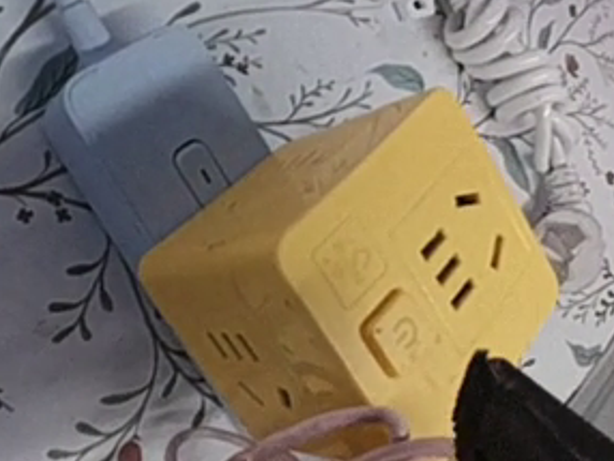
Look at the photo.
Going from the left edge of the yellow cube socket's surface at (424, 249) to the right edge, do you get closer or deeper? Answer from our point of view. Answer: Deeper.
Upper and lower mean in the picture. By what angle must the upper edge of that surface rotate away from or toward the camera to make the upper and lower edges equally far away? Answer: Turn it toward the camera by 8 deg.
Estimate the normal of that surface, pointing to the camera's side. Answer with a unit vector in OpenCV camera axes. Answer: x=0.58, y=-0.11, z=-0.81
